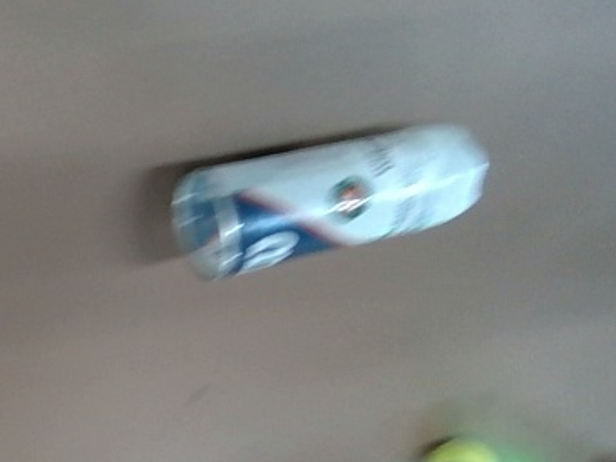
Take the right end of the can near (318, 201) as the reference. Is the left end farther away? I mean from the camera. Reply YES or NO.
NO

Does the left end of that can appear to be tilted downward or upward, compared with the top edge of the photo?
down

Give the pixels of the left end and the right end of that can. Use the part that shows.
(173, 233) and (488, 163)

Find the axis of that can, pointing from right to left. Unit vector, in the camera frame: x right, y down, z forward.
[-0.81, 0.18, -0.56]

